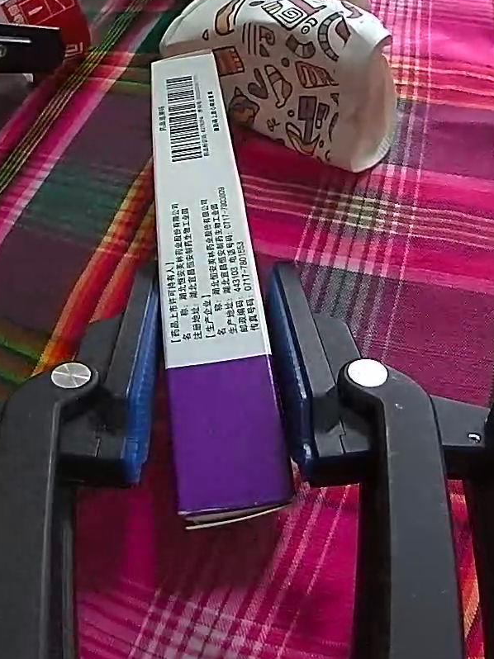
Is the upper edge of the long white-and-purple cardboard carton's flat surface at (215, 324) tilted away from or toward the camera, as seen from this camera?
away from the camera

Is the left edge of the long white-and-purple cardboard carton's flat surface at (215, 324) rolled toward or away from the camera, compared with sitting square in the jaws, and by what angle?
7 degrees away from the camera

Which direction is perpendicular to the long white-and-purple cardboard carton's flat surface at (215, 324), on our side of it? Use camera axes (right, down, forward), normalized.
(-0.05, -0.43, -0.90)

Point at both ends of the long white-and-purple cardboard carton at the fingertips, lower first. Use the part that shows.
(236, 516) and (182, 56)

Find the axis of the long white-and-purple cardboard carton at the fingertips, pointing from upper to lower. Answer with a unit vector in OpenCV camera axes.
(0.14, 0.89, -0.43)

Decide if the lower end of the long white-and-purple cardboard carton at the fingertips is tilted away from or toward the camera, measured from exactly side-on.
toward the camera

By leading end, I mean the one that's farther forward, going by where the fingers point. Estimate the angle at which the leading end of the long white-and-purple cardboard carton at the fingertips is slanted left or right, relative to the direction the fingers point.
6 degrees left

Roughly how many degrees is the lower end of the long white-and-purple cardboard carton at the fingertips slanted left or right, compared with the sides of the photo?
7 degrees right

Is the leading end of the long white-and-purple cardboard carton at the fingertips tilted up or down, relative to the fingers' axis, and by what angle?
29 degrees up

